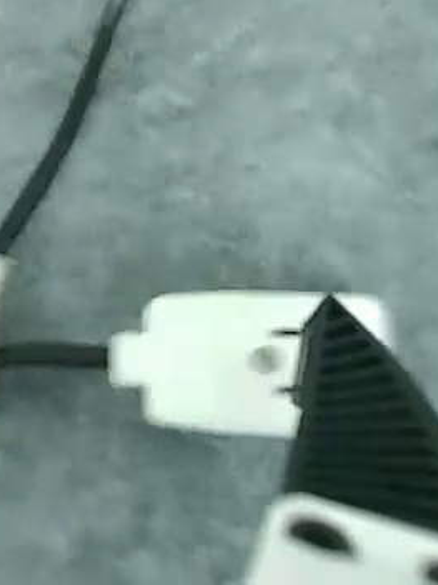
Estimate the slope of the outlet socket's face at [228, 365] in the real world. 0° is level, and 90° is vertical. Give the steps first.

Normal (right, down, forward): [0.14, -0.30, -0.94]
Up: [0.12, -0.28, -0.95]
Result: 2 degrees

